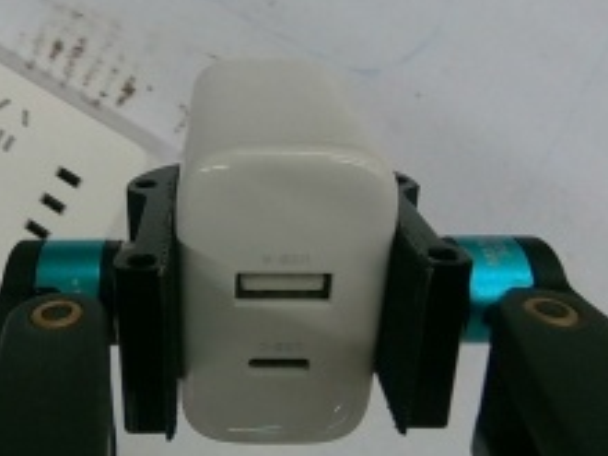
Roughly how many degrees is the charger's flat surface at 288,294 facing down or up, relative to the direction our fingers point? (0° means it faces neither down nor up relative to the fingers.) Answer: 3 degrees down
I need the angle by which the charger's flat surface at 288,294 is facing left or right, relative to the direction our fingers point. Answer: 0 degrees
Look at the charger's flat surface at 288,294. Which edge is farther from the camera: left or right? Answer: the right edge
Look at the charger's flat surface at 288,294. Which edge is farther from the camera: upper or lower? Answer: the lower edge
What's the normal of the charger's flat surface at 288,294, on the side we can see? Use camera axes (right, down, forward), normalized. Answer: x=0.16, y=0.43, z=-0.89
